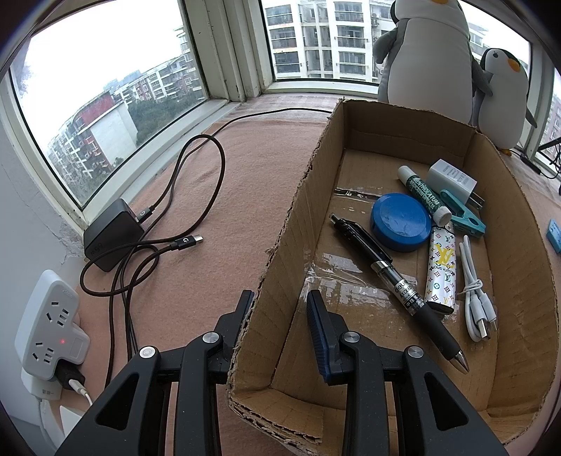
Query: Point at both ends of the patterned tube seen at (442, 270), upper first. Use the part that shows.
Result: (441, 226) and (439, 314)
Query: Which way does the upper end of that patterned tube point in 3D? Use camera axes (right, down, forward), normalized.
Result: (0.45, -0.68, 0.57)
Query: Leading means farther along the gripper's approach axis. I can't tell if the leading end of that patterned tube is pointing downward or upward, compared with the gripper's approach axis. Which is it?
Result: Up
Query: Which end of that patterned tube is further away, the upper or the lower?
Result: Upper
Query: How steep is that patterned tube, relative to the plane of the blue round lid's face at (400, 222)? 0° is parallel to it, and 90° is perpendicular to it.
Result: 7°
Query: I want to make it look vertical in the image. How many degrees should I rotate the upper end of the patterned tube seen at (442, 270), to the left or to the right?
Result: Turn it left by 1°
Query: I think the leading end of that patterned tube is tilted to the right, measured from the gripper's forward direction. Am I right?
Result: Yes
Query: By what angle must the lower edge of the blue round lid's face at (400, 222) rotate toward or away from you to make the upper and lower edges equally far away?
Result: Turn it away from me by 39°
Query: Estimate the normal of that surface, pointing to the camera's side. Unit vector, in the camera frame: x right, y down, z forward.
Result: (-0.17, -0.59, -0.79)
